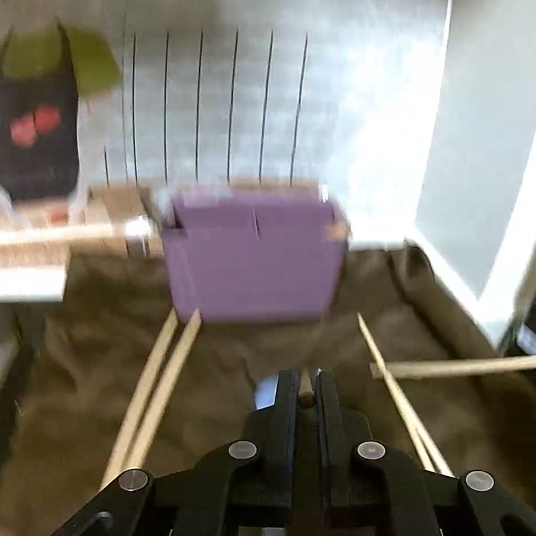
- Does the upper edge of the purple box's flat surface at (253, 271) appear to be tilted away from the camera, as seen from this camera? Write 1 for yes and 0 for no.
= 0
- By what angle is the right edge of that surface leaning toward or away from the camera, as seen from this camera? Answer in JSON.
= {"direction": "away", "degrees": 4}
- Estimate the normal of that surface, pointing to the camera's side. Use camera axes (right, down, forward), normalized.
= x=0.08, y=0.57, z=-0.82
